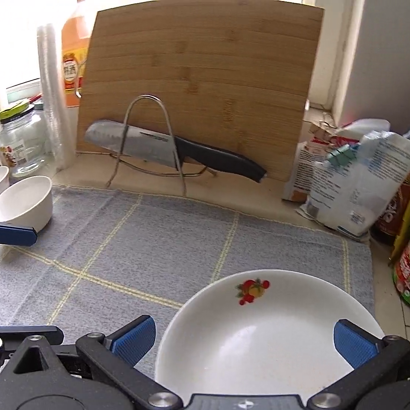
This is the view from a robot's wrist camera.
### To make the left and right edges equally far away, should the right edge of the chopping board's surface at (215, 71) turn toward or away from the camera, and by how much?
Turn it away from the camera by 17°.

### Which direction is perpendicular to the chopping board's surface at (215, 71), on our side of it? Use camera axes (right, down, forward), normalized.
[-0.31, 0.26, -0.91]

